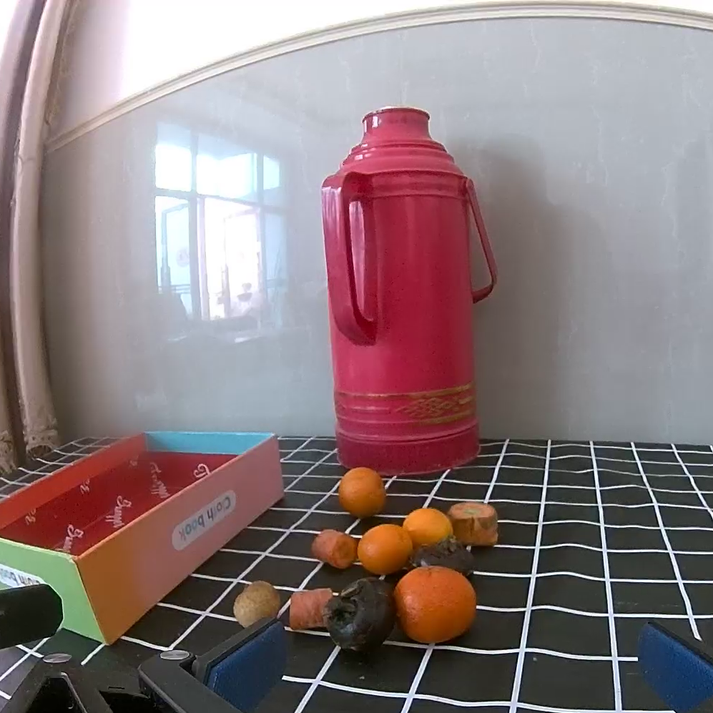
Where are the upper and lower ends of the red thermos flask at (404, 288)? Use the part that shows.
(402, 107) and (411, 473)

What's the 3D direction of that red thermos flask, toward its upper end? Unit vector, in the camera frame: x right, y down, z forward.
x=-0.06, y=-0.99, z=-0.12

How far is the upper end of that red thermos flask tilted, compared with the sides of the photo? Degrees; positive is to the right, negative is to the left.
-1

